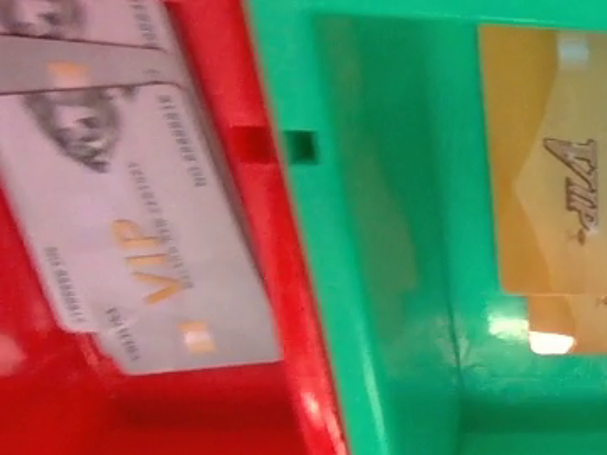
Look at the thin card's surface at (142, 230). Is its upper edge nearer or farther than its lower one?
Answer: Nearer
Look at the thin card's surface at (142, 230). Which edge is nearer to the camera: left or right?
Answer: Right
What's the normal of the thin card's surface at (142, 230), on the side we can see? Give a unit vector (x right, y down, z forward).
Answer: [-0.35, 0.32, -0.88]
